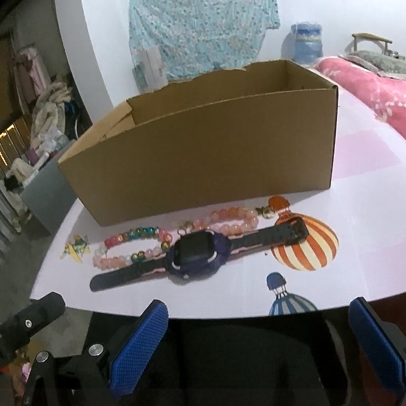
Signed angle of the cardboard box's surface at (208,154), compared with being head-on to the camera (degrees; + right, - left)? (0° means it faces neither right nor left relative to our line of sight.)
-5
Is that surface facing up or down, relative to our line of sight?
down
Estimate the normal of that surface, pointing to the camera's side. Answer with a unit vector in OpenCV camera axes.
x=-0.09, y=0.64, z=-0.76
